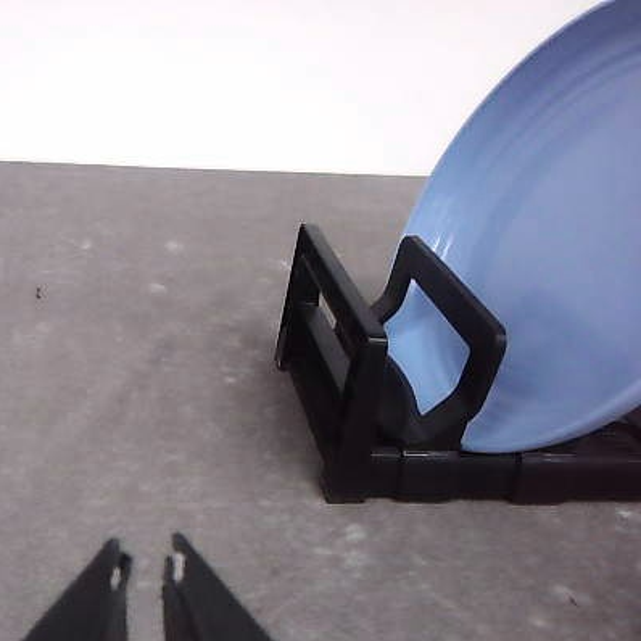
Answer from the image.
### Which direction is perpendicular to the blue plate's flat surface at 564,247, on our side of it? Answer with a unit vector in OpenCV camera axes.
(-0.83, -0.33, -0.45)

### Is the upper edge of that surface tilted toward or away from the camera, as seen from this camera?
away from the camera

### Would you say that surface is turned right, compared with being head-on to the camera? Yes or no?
no

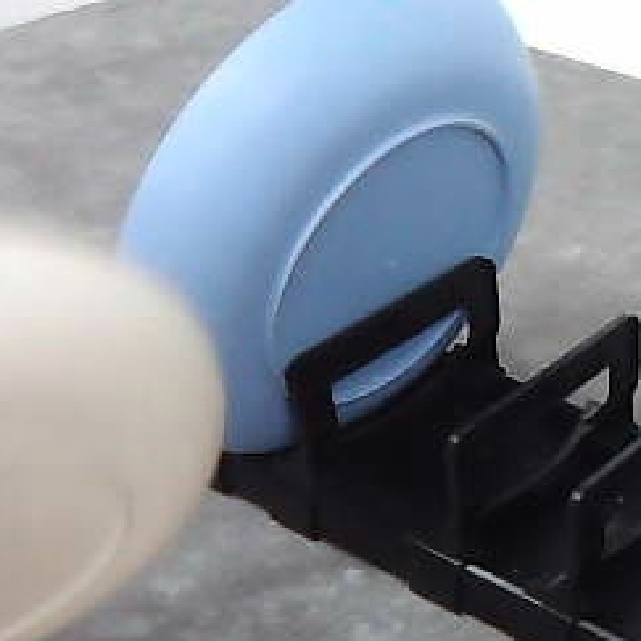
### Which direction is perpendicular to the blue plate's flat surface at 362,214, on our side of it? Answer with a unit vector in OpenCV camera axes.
(0.70, 0.52, -0.49)

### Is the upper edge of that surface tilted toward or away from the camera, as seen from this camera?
toward the camera

